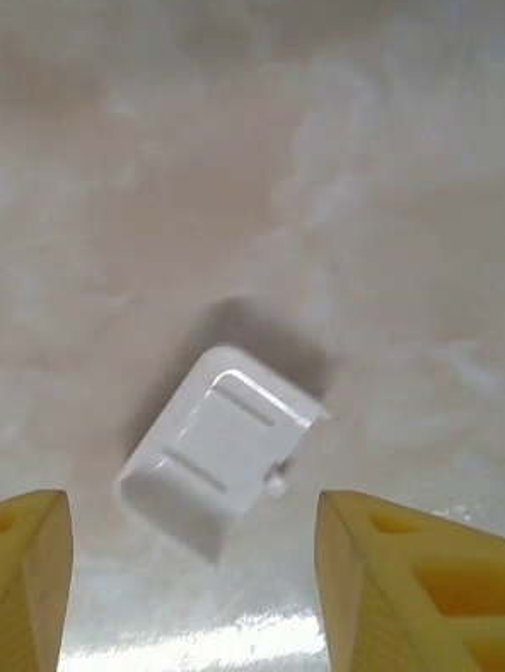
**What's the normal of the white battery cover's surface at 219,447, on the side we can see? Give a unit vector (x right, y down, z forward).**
[0.01, 0.19, -0.98]

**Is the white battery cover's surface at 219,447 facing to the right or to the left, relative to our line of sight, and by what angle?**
to the left by 3°

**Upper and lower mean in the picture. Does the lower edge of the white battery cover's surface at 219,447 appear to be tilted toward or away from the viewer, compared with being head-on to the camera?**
away from the viewer

